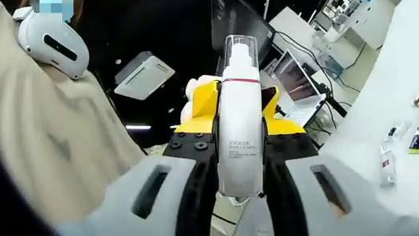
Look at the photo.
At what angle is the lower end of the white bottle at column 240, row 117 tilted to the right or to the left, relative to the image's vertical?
Left by 1°
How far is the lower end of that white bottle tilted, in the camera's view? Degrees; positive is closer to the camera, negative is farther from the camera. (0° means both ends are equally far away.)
11
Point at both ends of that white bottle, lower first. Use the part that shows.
column 239, row 196 and column 241, row 36
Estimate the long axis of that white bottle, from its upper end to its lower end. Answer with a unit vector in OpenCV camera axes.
[-0.08, 0.99, -0.14]
